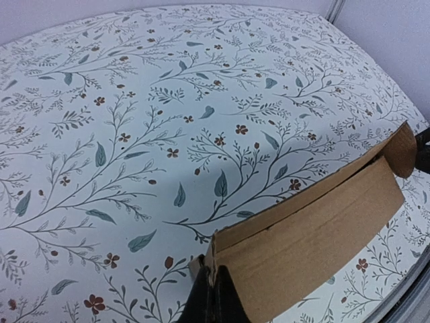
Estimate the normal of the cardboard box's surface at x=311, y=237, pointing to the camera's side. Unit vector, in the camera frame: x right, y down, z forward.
(0.20, -0.38, -0.90)
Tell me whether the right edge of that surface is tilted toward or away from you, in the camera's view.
away
